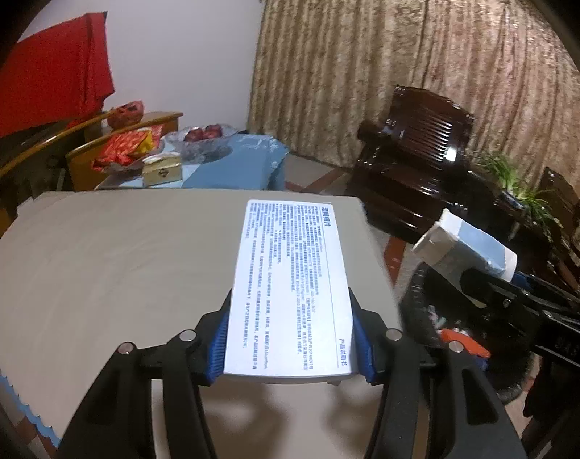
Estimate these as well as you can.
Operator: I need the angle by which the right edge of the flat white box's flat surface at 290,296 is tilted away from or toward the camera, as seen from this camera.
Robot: 6° away from the camera
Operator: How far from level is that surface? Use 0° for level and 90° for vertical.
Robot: 9°
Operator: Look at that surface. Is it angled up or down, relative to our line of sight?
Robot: up
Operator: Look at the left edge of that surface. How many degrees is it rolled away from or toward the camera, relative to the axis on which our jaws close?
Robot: 4° toward the camera
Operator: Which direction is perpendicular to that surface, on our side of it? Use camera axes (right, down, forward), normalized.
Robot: x=0.09, y=-0.68, z=-0.73
